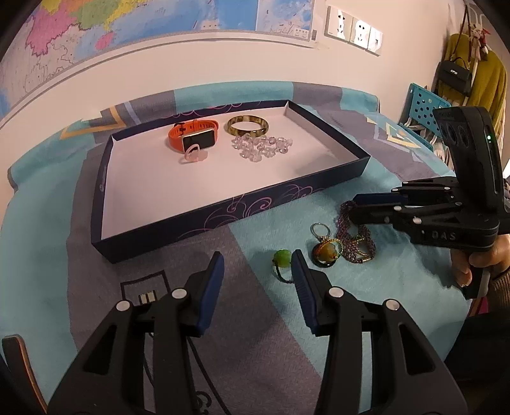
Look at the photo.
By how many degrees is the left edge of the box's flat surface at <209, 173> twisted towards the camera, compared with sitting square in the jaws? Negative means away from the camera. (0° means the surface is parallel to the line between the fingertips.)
5
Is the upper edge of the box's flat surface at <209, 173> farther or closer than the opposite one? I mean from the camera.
farther
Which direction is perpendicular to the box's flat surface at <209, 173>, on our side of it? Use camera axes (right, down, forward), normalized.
[0.09, -0.64, -0.77]
